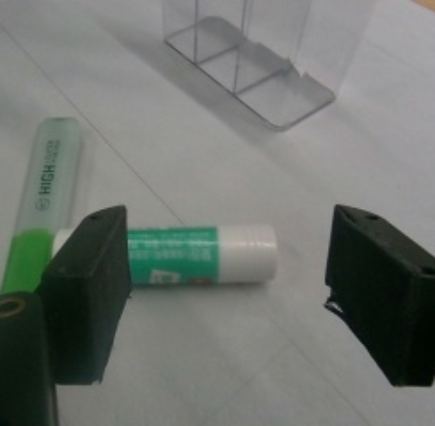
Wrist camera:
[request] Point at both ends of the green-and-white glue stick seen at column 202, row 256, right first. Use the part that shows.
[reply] column 276, row 253 and column 128, row 258
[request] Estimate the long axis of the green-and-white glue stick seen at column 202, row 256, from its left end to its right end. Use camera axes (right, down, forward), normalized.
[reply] (0.99, -0.02, 0.12)
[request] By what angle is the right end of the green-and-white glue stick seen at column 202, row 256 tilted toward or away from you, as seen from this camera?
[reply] 5° away from me.
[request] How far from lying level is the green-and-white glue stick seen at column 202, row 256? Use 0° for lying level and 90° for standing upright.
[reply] 1°.
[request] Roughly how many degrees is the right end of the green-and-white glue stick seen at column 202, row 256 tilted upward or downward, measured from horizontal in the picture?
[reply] 2° upward.
